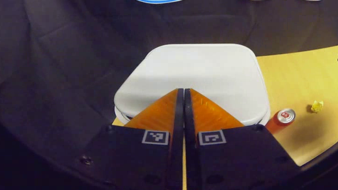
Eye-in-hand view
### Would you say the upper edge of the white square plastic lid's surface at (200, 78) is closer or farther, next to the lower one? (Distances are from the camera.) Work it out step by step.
Normal (right, down, forward): x=-0.14, y=-0.58, z=-0.80
Result: Farther

